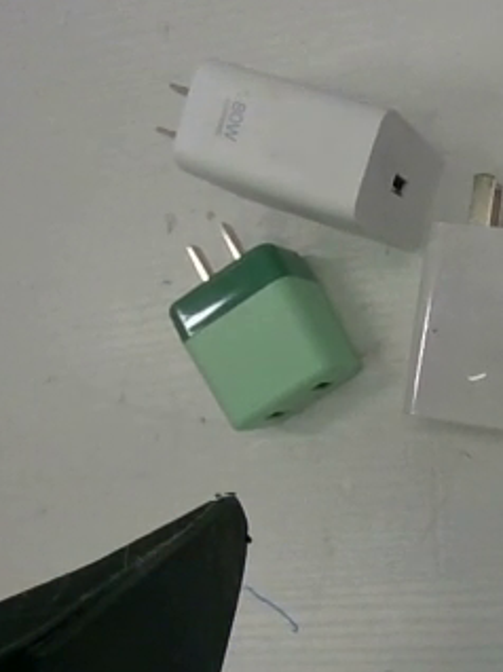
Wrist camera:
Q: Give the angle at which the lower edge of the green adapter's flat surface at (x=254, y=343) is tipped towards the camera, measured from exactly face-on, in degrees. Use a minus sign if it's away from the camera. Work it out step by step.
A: Normal (right, down, forward): (-0.46, -0.03, -0.89)
Result: 1
